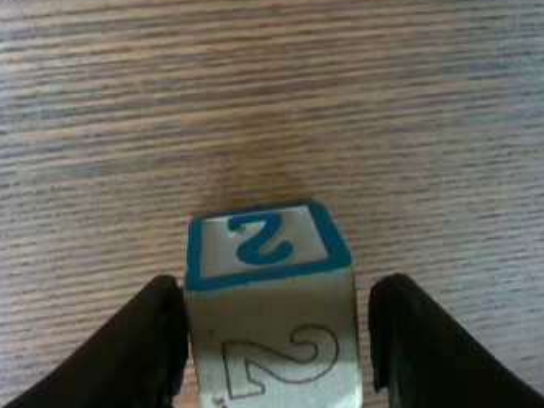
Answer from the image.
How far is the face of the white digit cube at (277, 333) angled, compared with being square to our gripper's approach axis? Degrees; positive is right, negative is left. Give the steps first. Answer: Normal (right, down, forward): x=0.07, y=0.37, z=-0.93
Fingers: x=0.03, y=-0.58, z=0.81
Result: 6
